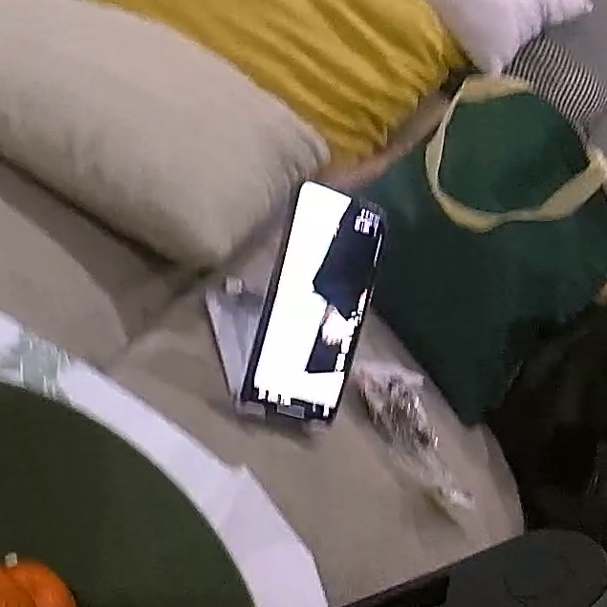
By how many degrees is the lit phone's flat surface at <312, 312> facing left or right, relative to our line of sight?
right by 27°
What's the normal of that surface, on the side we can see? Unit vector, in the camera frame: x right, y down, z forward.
[0.44, 0.17, -0.88]
